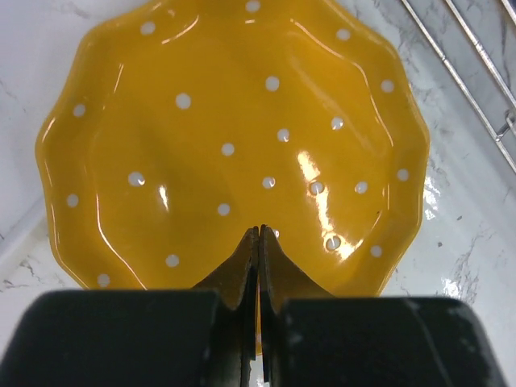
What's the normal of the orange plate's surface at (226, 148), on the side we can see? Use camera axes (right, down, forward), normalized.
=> x=0.19, y=0.21, z=-0.96
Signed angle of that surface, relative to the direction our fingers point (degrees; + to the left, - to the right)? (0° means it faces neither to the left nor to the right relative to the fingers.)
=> -15
